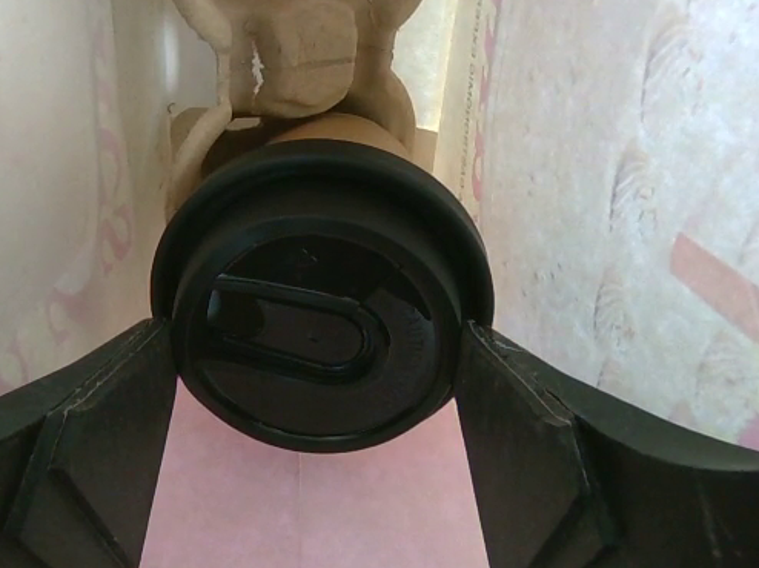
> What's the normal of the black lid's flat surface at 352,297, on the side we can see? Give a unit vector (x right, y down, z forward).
x=-0.05, y=0.44, z=-0.90
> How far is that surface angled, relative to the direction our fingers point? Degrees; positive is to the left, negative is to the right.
10
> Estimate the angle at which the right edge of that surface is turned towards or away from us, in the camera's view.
6 deg towards
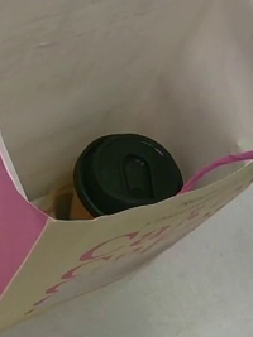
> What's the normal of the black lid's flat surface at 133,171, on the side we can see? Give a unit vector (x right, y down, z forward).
x=0.28, y=-0.57, z=-0.78
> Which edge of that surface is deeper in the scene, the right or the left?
right
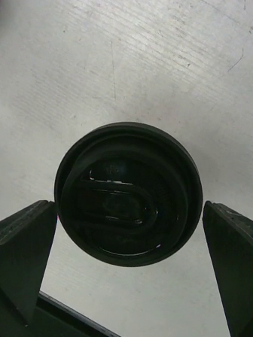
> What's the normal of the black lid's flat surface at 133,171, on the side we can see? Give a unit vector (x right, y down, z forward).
x=-0.10, y=0.31, z=-0.95
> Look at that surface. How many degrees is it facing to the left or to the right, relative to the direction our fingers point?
7 deg left
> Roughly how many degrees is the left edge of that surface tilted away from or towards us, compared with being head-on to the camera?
5 deg away
